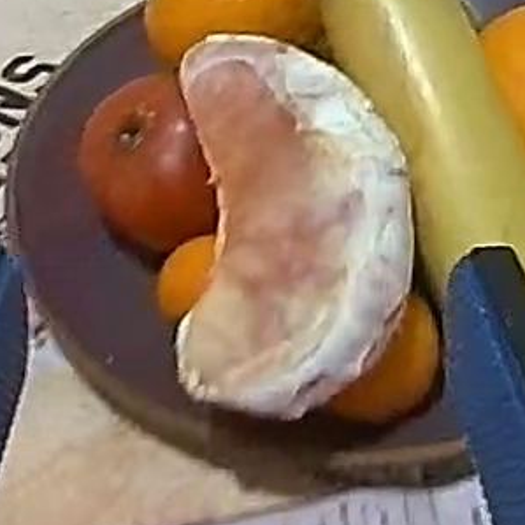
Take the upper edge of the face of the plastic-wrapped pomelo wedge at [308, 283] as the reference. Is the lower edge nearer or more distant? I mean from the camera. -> Nearer
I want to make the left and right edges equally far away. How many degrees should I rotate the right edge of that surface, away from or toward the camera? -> Turn it 19° away from the camera
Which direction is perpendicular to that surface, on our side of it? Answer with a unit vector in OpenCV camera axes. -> x=-0.32, y=-0.50, z=-0.80
